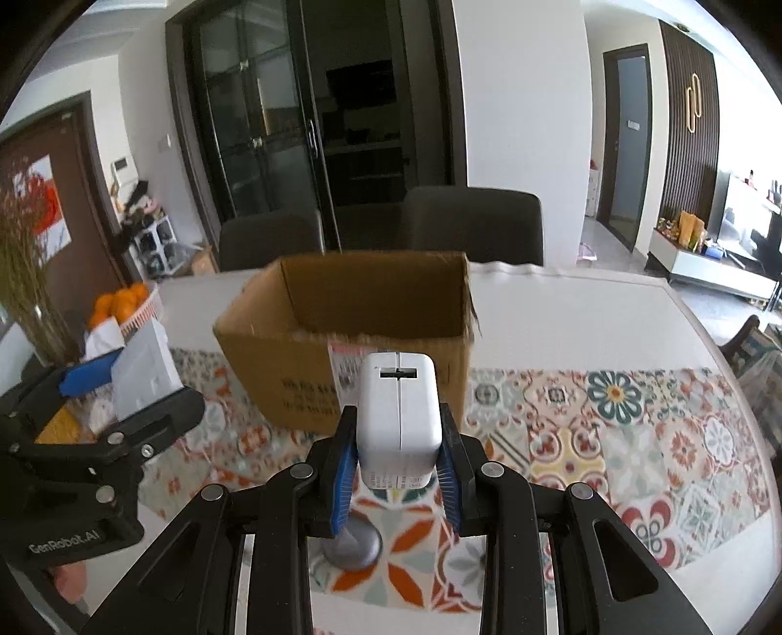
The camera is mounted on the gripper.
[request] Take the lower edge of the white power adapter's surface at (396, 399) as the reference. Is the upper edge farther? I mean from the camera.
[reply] yes
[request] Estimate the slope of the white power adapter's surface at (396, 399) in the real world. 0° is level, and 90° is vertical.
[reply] 12°
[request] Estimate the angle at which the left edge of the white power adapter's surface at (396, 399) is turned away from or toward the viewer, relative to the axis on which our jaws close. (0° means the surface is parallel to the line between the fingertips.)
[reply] 0°
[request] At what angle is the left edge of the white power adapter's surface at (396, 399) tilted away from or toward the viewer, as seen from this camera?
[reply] toward by 1°
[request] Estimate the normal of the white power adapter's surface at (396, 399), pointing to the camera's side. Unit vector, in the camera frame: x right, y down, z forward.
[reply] (0.00, -0.68, -0.73)
